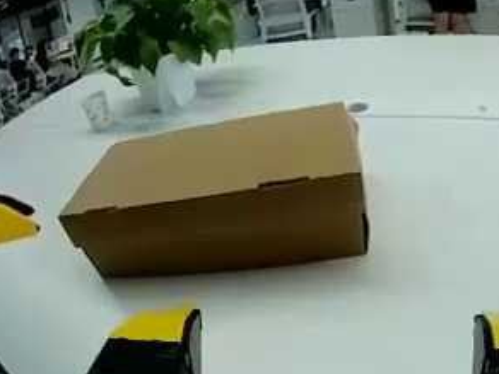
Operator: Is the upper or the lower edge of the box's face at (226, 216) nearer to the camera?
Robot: the upper edge
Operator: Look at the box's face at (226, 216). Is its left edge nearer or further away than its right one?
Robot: further away
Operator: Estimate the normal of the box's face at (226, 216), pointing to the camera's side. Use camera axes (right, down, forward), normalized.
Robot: [-0.11, 0.57, -0.81]
